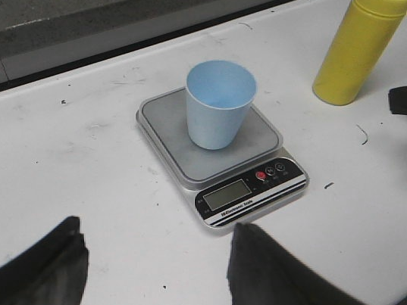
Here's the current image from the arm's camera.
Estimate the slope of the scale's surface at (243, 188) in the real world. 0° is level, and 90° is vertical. 7°.
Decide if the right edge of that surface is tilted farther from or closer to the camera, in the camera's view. Farther.
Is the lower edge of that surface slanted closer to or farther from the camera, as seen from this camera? Closer.
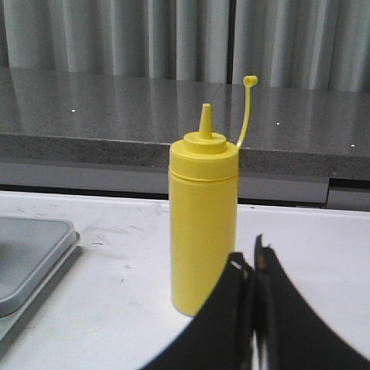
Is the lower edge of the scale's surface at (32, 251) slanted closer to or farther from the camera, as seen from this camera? Closer.
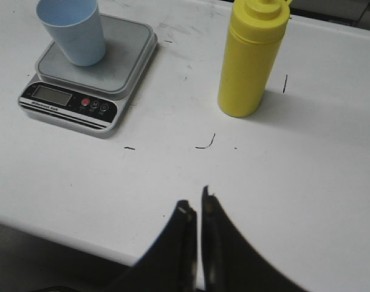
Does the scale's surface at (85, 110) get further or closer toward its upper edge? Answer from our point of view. Further.
